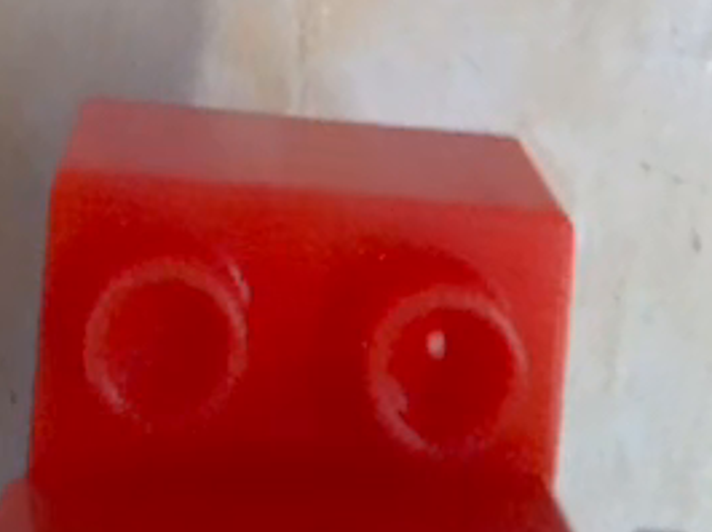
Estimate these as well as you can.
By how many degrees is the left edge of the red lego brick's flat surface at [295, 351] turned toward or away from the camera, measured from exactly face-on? Toward the camera by 4 deg
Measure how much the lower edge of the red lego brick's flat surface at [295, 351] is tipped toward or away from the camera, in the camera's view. Away from the camera by 6 deg
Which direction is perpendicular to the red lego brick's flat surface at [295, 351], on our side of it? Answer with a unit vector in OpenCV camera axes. [0.09, 0.06, -0.99]
